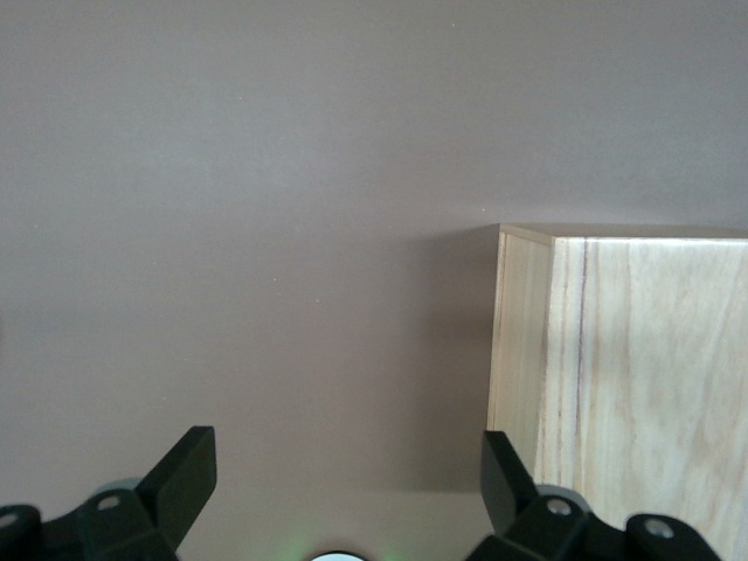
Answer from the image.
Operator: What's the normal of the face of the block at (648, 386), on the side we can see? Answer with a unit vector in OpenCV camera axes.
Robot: [-0.03, 0.18, -0.98]
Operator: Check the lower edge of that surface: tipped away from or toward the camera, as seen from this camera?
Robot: Away from the camera.
